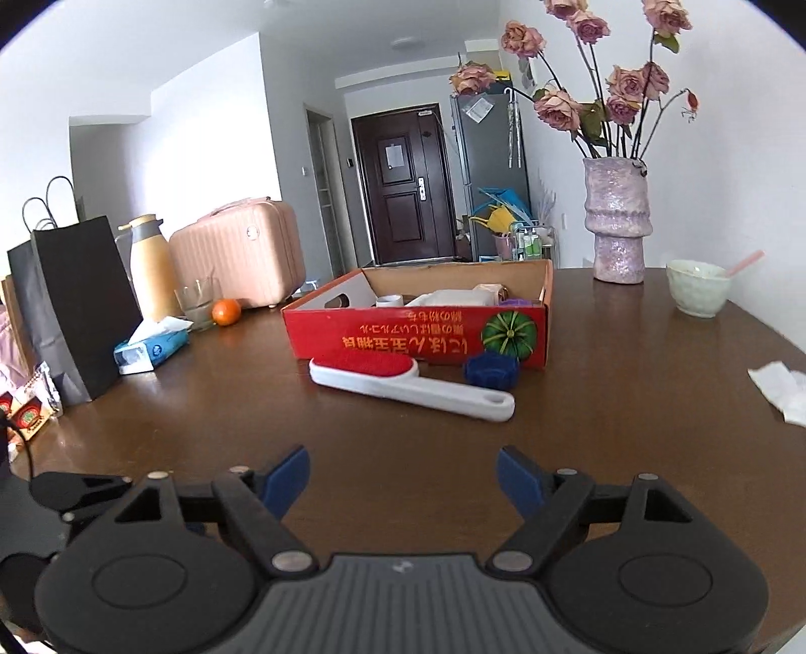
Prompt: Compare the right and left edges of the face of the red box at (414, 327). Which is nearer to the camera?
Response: the right edge

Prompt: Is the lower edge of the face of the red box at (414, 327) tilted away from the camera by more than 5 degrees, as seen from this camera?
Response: yes

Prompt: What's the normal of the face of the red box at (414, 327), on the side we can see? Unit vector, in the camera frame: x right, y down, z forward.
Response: [-0.37, 0.39, -0.85]

